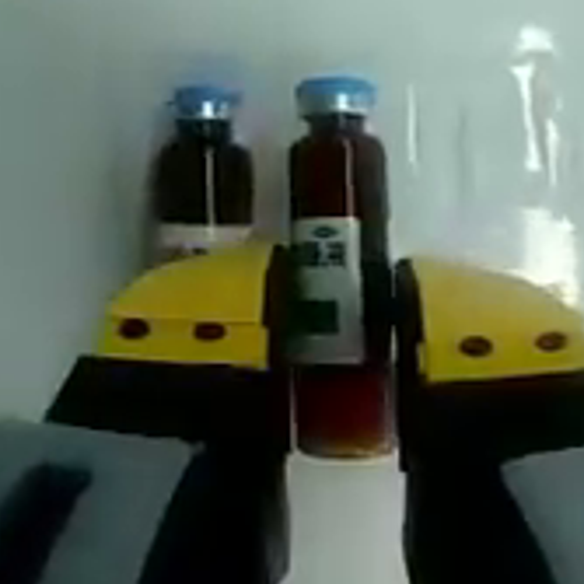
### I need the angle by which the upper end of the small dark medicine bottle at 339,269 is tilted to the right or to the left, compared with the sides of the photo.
to the left by 2°

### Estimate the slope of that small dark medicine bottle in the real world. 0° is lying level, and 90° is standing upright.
6°

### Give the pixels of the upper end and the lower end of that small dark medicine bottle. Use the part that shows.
334,78 and 346,457

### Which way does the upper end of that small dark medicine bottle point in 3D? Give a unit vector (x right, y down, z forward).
x=-0.01, y=-1.00, z=-0.01

